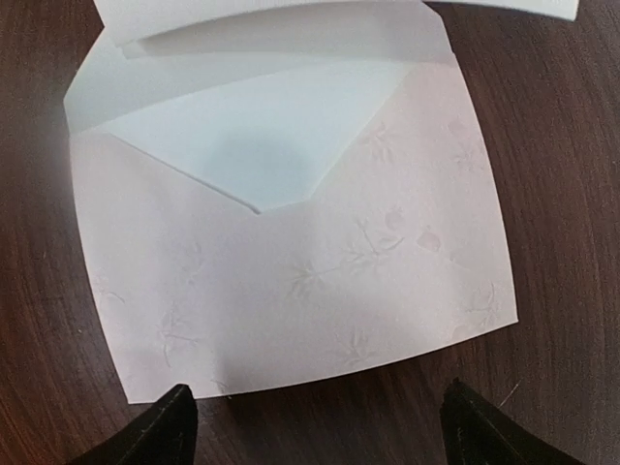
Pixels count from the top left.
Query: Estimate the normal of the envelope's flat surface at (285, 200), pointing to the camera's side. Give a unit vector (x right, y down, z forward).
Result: [0.03, 0.00, -1.00]
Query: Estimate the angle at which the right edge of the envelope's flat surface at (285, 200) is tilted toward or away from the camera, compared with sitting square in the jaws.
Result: 3 degrees away from the camera
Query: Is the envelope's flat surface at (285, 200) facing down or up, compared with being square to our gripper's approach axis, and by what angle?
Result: 24 degrees up
